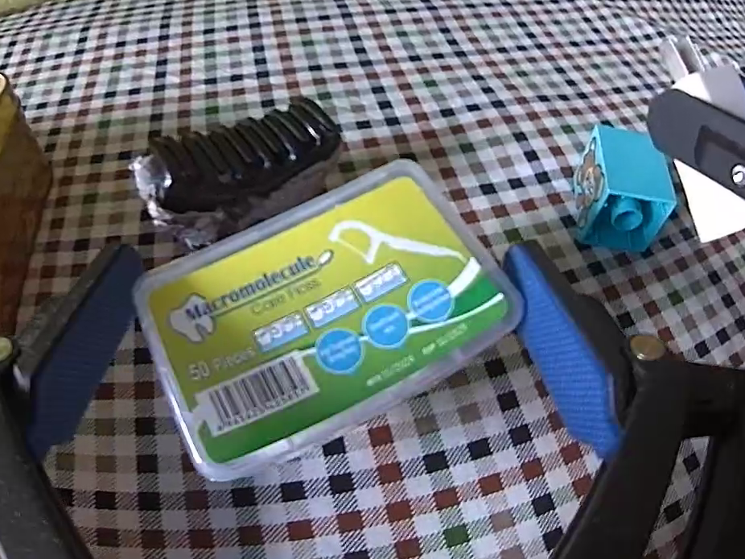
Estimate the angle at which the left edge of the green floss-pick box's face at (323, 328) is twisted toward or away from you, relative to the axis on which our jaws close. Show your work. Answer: Normal (right, down, forward): x=0.05, y=-0.36, z=-0.93
Line between the fingertips: x=0.99, y=-0.02, z=0.12
Result: away from me by 3°
